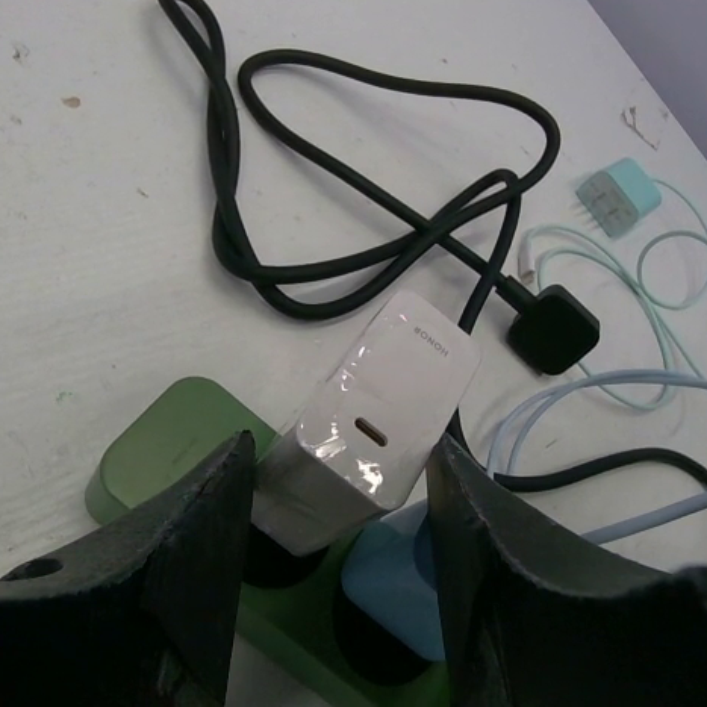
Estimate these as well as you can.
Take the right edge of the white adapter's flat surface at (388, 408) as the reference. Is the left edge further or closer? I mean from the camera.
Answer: Closer
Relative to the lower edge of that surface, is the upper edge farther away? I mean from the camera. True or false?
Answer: True
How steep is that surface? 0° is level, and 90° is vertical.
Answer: 6 degrees
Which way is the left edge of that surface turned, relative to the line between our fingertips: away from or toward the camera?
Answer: Toward
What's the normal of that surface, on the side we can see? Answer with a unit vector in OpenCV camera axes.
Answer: [0.36, -0.46, -0.81]
